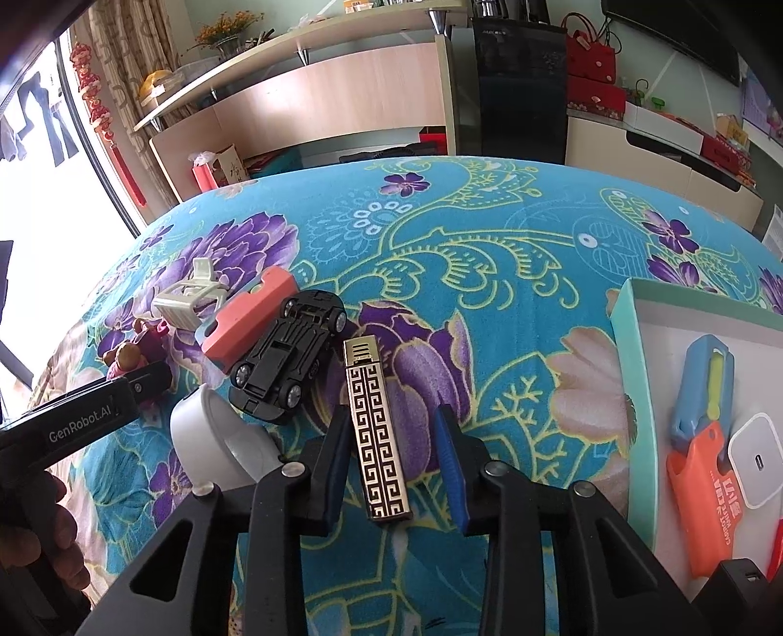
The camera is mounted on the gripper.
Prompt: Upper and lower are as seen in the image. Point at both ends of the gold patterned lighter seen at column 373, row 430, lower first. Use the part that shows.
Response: column 389, row 522 and column 358, row 337

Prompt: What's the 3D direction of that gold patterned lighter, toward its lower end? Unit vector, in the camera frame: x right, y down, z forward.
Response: x=0.18, y=0.74, z=-0.64

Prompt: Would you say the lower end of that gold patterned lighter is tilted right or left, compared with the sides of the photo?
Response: right

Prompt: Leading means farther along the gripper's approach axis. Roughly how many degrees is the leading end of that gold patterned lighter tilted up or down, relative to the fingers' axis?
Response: 38 degrees up

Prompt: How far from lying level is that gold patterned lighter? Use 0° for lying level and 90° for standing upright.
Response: 1 degree

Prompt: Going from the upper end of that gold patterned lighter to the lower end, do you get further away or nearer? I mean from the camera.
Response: nearer

